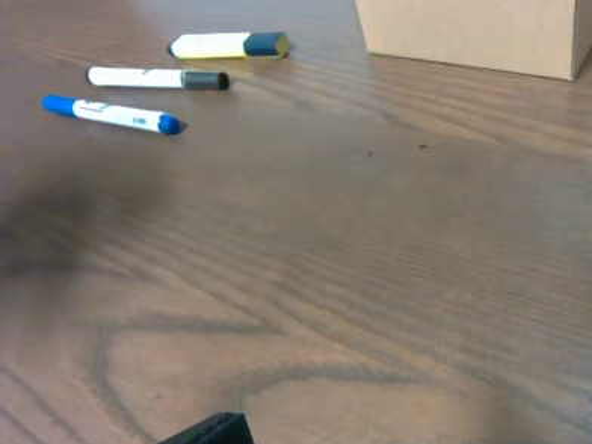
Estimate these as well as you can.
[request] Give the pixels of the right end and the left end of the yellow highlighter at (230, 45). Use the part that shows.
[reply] (289, 43) and (167, 47)
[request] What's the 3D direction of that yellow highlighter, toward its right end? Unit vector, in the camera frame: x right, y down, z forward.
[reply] x=0.85, y=0.03, z=-0.53
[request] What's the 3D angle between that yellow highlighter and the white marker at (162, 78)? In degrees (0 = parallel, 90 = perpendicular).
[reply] 2°
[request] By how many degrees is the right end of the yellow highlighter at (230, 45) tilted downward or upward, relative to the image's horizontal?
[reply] Up by 2°
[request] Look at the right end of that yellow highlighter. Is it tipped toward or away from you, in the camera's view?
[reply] Toward
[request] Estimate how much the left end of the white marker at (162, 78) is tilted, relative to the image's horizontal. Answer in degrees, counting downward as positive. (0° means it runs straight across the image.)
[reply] -2
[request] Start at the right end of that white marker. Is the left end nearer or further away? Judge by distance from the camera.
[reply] Further away
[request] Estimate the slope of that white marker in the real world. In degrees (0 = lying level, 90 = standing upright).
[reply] 0°
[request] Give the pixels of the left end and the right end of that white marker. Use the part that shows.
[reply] (87, 76) and (228, 80)
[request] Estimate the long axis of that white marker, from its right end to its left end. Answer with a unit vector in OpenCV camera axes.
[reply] x=-0.85, y=-0.07, z=0.51
